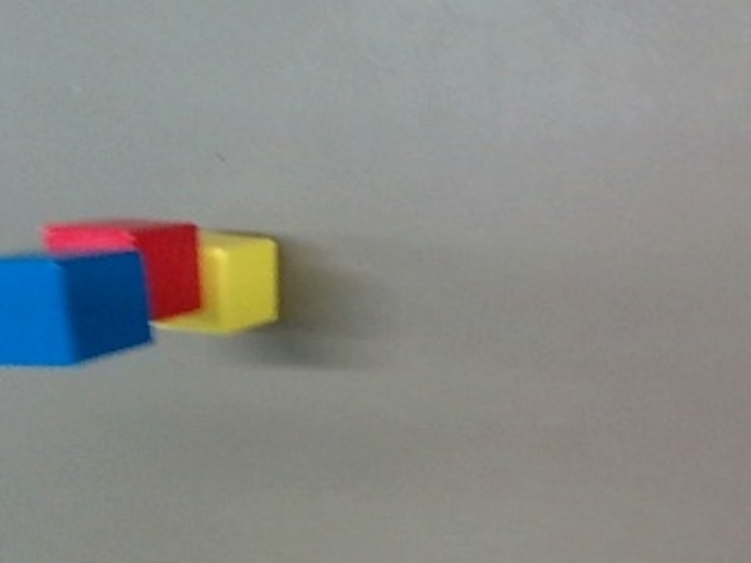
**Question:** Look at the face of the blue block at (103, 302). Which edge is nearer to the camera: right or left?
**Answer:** Left

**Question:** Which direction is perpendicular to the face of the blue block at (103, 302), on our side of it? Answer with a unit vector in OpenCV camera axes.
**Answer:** (0.88, -0.03, -0.47)

